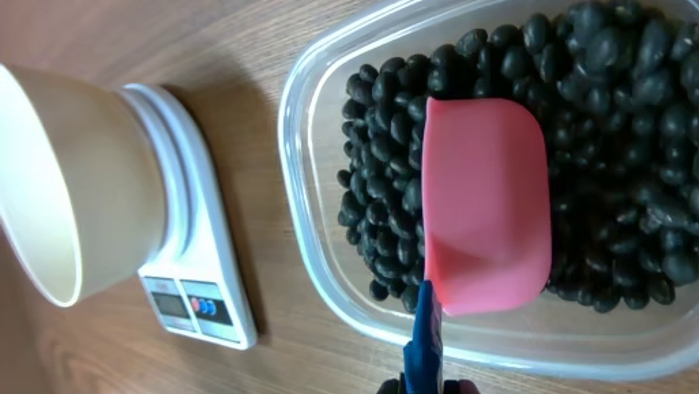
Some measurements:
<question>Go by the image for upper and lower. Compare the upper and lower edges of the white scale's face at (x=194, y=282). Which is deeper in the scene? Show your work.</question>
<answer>Normal (right, down, forward): [-0.67, 0.28, -0.68]
Result: lower</answer>
